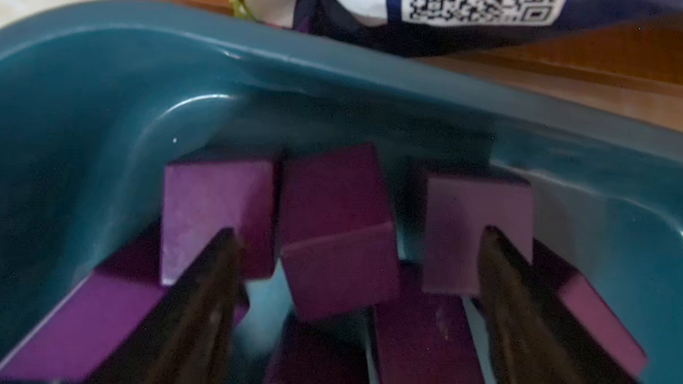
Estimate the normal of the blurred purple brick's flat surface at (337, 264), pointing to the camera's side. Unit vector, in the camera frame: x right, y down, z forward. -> x=0.08, y=0.58, z=-0.81
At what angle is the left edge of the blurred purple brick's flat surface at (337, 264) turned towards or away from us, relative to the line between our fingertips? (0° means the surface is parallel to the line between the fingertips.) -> 7° towards.
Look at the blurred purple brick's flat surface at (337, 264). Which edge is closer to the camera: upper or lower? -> Upper.
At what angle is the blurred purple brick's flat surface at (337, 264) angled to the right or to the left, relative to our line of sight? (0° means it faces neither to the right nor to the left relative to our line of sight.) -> 6° right.
